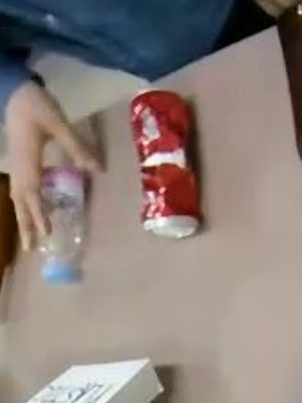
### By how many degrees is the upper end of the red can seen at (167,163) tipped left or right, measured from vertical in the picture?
8° left

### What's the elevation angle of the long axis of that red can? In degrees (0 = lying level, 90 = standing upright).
3°

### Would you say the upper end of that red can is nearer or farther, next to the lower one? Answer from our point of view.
farther

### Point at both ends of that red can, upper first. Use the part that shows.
(155,90) and (175,237)

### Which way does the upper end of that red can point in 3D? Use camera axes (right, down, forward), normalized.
(-0.06, -0.93, 0.36)

